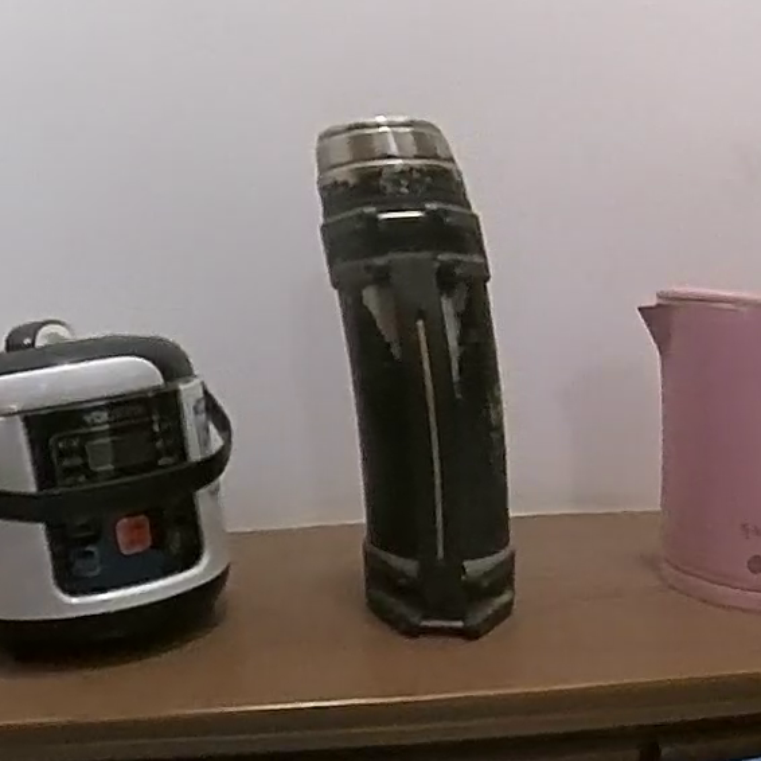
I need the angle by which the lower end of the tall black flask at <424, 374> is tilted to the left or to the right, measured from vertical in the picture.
To the right by 8 deg.
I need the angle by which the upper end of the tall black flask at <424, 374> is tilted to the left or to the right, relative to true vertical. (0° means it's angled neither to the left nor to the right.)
To the left by 2 deg.
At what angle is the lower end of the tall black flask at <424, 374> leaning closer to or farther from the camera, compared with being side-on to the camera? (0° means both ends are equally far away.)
Farther from the camera by 2 deg.
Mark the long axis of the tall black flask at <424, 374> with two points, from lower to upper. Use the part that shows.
<440, 637> and <370, 117>
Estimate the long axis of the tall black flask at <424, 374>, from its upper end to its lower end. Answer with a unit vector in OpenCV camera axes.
[0.09, 0.99, 0.04]
